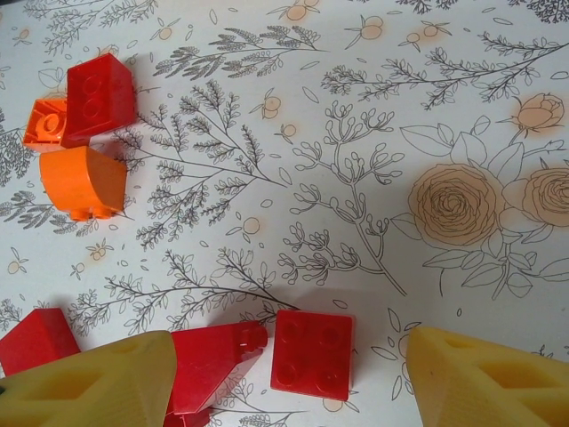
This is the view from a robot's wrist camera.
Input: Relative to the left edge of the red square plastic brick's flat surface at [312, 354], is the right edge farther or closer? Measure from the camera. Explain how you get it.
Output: Normal (right, down, forward): x=-0.23, y=-0.25, z=-0.94
Result: closer
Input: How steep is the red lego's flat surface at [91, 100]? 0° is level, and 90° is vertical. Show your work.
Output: Normal (right, down, forward): x=-0.28, y=-0.21, z=-0.94
Up: x=-0.27, y=-0.23, z=-0.93
Result: 1 degree
